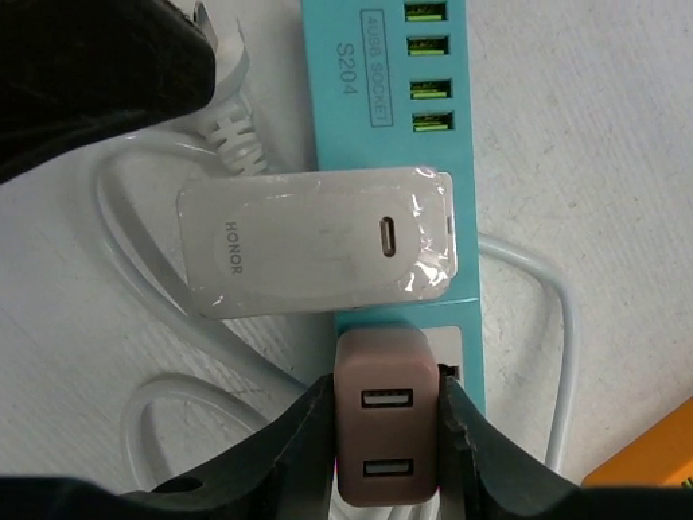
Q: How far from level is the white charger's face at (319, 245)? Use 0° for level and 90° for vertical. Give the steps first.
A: Normal (right, down, forward): x=0.07, y=-0.01, z=-1.00
Up: x=0.06, y=0.09, z=-0.99
Result: 6°
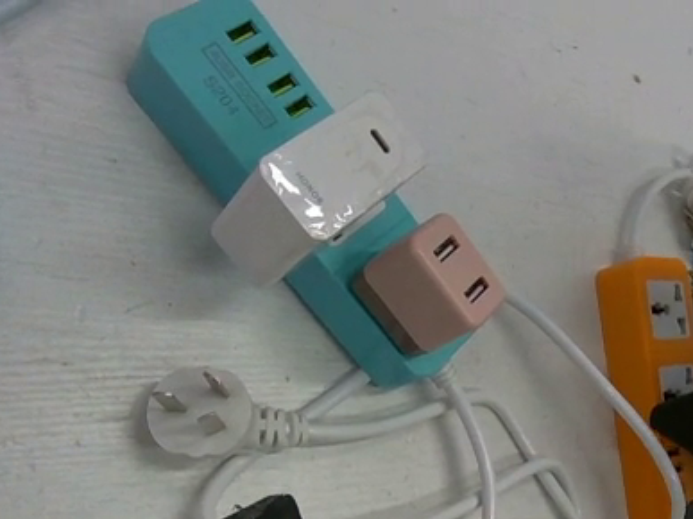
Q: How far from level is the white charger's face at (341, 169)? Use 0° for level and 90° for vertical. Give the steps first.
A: Normal (right, down, forward): x=0.40, y=-0.30, z=-0.86
Up: x=0.44, y=-0.28, z=-0.85
Result: 3°
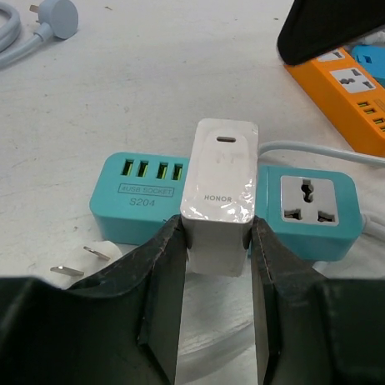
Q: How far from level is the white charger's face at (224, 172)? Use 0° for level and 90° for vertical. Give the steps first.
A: Normal (right, down, forward): x=-0.07, y=-0.56, z=-0.83
Up: x=0.04, y=-0.58, z=-0.81
Result: 7°
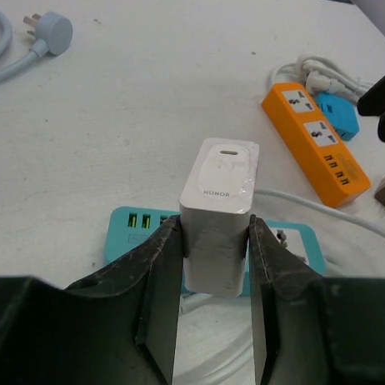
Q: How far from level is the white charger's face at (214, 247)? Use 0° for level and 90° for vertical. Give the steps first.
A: Normal (right, down, forward): x=-0.21, y=0.65, z=-0.73
Up: x=0.27, y=-0.51, z=-0.82
Result: 78°
